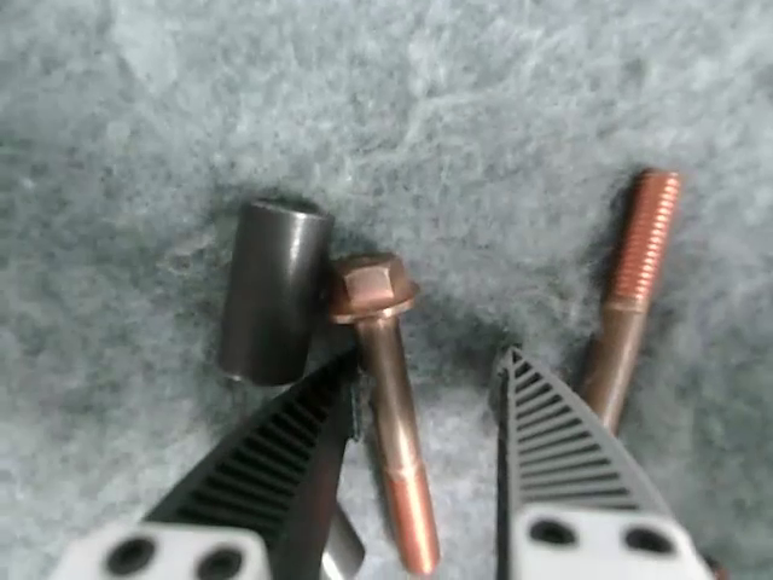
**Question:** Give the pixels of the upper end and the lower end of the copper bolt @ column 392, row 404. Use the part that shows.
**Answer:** column 365, row 254 and column 422, row 574

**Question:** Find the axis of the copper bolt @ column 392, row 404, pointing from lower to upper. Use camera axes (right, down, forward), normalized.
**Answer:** x=-0.16, y=-0.95, z=-0.28

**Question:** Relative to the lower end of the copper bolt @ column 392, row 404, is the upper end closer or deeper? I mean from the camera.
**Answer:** Closer

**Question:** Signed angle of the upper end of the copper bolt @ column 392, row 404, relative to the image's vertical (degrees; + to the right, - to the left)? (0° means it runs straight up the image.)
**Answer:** -10

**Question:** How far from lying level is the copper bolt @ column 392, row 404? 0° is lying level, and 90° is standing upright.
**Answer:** 6 degrees

